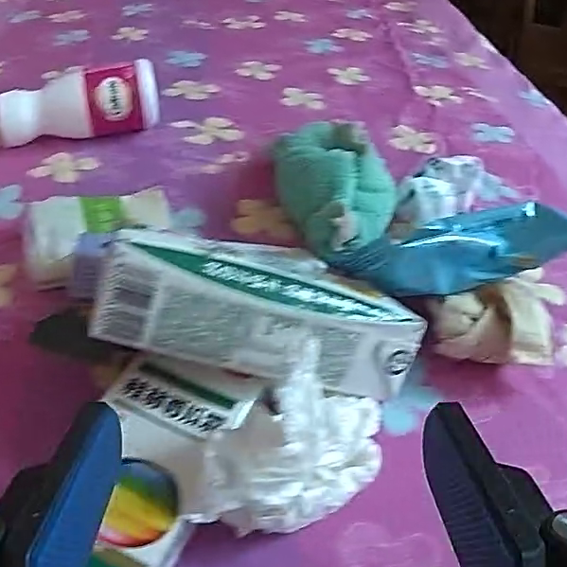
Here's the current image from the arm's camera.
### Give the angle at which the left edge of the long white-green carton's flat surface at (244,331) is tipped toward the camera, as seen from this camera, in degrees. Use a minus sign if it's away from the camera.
13

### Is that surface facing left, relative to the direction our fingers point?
No

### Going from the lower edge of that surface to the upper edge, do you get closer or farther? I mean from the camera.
Closer

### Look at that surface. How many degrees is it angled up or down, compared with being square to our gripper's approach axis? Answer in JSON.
{"direction": "down", "degrees": 3}

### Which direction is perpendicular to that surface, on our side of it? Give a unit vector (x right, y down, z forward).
(0.26, 0.33, -0.91)

